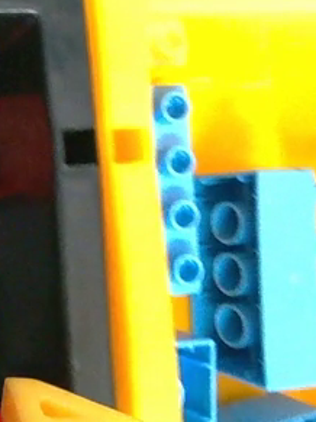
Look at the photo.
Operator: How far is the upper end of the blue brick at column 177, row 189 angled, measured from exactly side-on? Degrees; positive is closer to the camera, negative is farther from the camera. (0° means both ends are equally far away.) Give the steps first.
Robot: Ends: upper column 167, row 84; lower column 186, row 295
Axis, lower to upper (right, down, forward): [-0.08, -0.99, -0.06]
Result: 2
